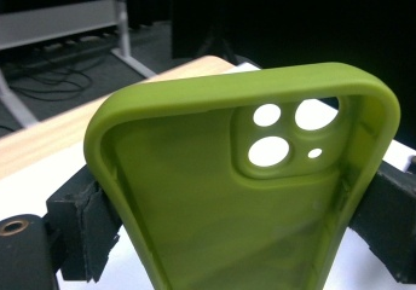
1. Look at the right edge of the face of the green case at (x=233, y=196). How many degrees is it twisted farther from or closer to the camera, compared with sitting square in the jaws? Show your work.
Normal (right, down, forward): [0.06, 0.53, -0.85]
Line between the fingertips: [1.00, 0.01, -0.01]
Result: 4 degrees farther
